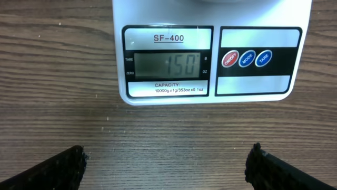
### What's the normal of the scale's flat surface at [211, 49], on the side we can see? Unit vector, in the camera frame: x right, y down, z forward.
x=0.09, y=0.29, z=-0.95

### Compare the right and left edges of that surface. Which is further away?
Right

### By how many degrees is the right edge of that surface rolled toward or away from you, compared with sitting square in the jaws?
5 deg away

